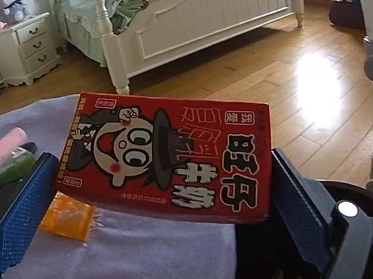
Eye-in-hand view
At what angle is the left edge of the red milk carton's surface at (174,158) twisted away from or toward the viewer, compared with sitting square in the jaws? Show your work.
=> Normal (right, down, forward): x=-0.04, y=-0.40, z=-0.92
Line between the fingertips: x=1.00, y=-0.01, z=0.09
Result: 7 degrees away.
